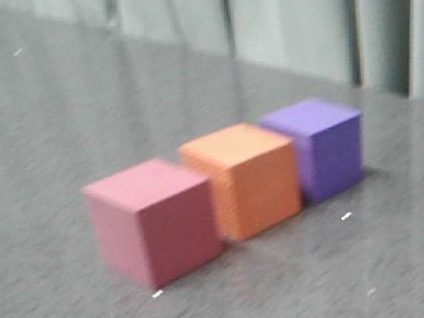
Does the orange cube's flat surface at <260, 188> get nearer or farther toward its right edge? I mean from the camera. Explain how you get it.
Normal (right, down, forward): [0.60, 0.22, -0.77]
Result: Farther.
